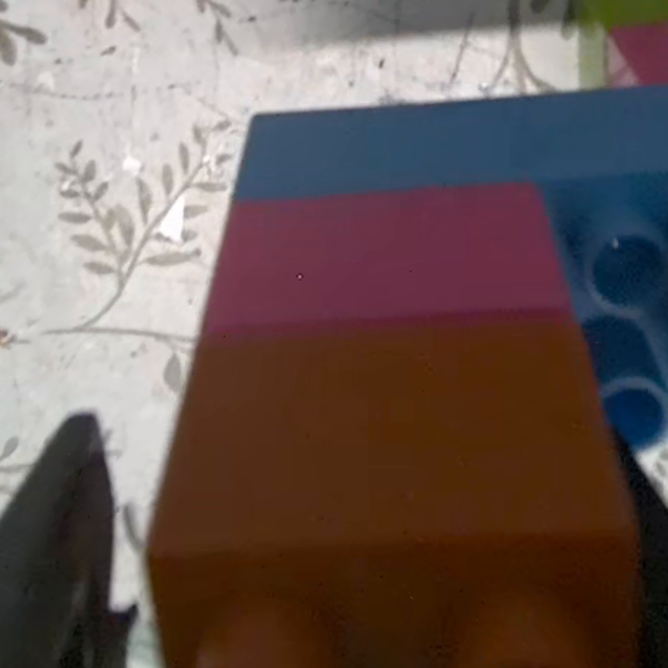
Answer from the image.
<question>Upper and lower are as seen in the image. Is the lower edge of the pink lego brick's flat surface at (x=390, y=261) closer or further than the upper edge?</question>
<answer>closer</answer>
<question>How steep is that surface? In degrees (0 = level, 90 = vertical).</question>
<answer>87°</answer>
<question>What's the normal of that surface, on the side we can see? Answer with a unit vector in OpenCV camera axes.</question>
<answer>x=-0.08, y=-0.78, z=-0.63</answer>
